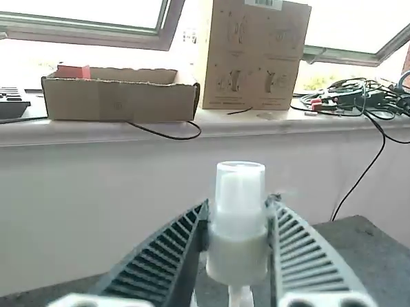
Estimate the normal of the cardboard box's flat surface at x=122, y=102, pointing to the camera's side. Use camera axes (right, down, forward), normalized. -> [0.20, 0.51, -0.84]
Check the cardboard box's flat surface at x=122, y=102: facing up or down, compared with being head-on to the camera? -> Down
